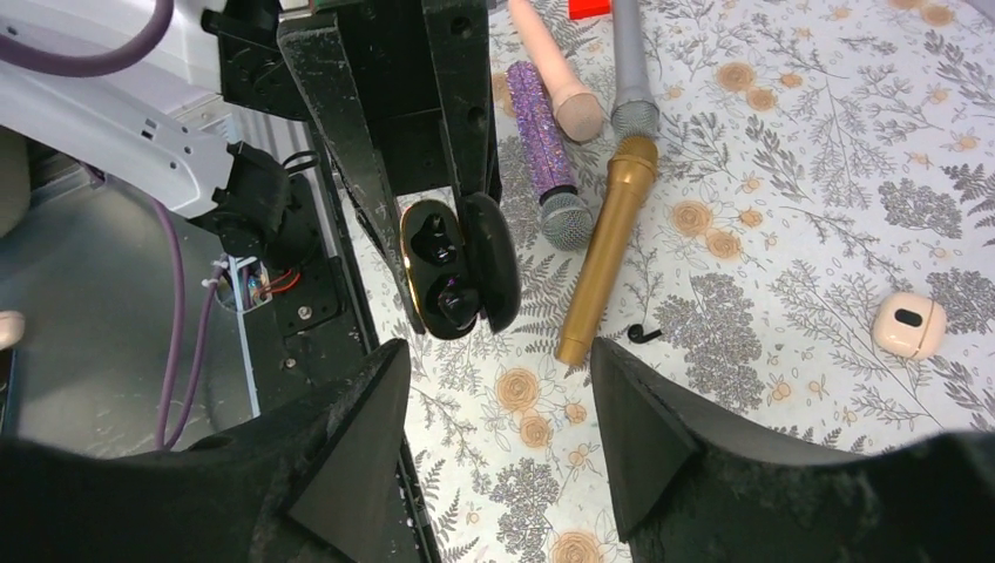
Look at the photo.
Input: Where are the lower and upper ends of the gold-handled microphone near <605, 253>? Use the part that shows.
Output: <567, 364> and <644, 137>
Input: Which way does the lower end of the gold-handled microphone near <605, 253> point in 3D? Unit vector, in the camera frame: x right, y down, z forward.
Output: (-0.35, 0.91, -0.23)
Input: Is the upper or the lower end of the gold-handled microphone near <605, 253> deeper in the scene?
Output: the upper end
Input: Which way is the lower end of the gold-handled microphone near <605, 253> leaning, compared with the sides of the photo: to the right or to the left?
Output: to the left
